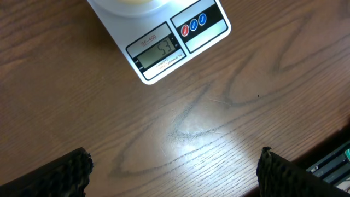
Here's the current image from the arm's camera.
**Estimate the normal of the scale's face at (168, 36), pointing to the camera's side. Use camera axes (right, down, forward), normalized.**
x=0.15, y=0.21, z=-0.97

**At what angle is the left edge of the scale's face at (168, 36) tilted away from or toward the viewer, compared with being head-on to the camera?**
Toward by 6 degrees.

